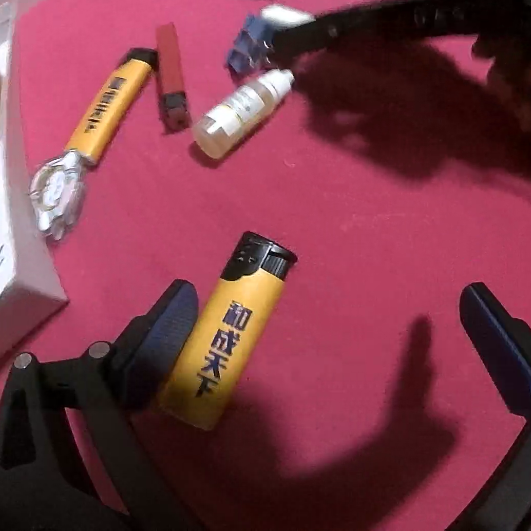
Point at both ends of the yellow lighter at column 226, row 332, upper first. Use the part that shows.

column 271, row 240 and column 185, row 423

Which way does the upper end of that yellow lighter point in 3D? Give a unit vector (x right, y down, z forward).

[0.44, -0.88, 0.18]

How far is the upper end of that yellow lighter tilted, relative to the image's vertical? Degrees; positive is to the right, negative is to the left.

25

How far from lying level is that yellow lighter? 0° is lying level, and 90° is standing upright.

1 degree

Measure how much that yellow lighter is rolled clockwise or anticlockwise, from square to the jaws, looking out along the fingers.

Clockwise by 29 degrees

